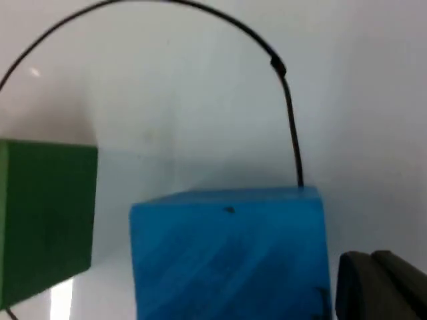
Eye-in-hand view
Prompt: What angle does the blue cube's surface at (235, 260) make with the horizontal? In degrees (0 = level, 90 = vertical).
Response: 2 degrees

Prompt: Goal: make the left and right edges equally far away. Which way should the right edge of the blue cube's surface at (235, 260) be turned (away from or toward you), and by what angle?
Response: turn it away from me by 7 degrees

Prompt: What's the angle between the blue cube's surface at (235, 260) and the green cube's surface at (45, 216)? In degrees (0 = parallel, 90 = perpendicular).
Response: 88 degrees

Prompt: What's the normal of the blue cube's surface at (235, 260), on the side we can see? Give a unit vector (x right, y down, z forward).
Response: (-0.17, -0.06, -0.98)

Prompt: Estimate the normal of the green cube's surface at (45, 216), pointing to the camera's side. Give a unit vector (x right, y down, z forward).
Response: (0.98, 0.05, -0.20)

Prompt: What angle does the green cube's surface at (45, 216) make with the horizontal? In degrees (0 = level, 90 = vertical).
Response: 90 degrees

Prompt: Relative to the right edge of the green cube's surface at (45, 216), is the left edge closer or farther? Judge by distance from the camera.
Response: closer

